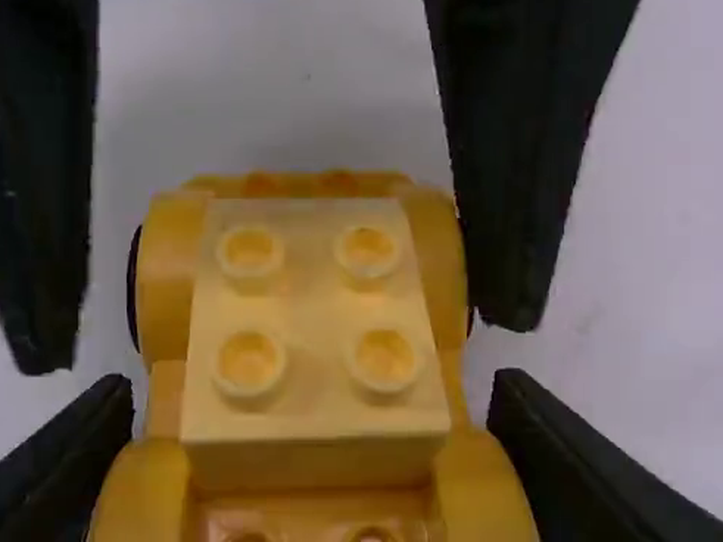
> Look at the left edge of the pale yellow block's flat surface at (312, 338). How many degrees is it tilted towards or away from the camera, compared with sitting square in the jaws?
Towards by 2 degrees.
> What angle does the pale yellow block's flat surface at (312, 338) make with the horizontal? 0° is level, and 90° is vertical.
4 degrees.
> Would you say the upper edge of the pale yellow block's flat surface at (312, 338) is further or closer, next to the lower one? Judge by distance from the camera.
Further.
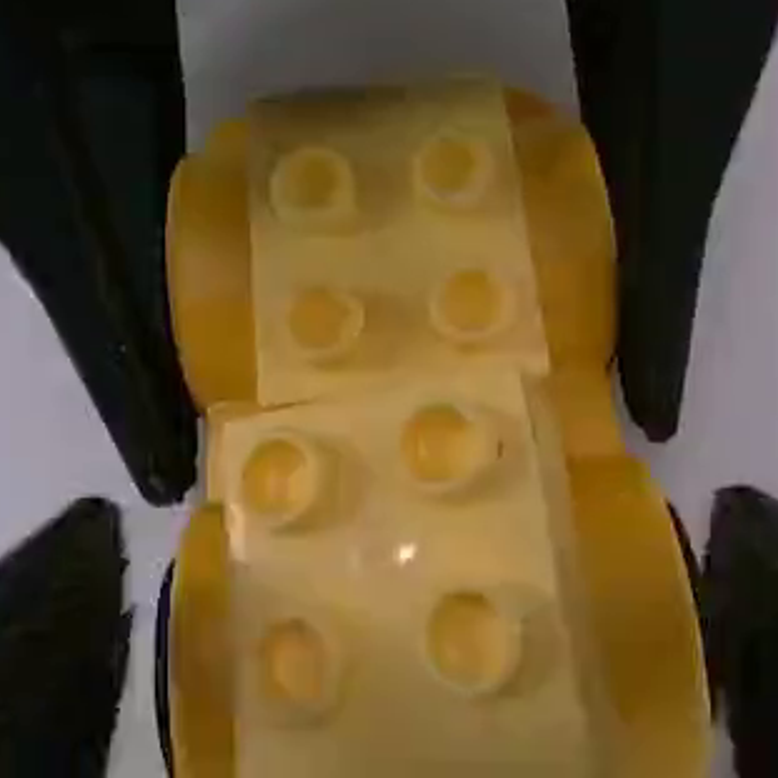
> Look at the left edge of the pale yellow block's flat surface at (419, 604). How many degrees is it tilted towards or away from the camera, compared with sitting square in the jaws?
Away by 8 degrees.
